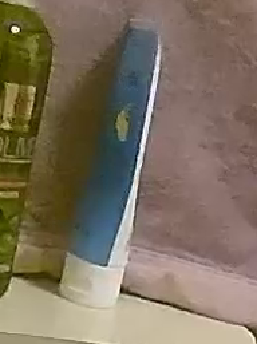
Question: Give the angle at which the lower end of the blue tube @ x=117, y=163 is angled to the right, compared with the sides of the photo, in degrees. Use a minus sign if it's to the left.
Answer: -13

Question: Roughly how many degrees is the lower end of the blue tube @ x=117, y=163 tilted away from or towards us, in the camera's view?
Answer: Away from us by 2°.

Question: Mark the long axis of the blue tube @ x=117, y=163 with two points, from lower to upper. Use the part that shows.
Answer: x=85, y=305 and x=148, y=23

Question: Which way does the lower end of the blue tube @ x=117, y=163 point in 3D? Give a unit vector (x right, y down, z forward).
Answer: x=-0.23, y=0.97, z=0.05

